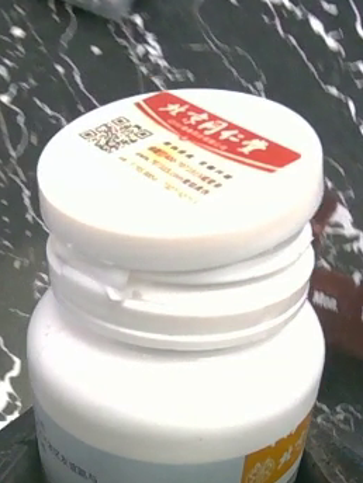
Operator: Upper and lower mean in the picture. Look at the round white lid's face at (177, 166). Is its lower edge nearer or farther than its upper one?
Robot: Nearer
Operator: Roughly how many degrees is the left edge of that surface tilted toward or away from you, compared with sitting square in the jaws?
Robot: Away by 4°
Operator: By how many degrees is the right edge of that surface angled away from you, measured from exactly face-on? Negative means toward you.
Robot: -7
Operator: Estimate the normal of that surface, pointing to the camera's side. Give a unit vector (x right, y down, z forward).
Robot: [-0.06, -0.79, -0.61]
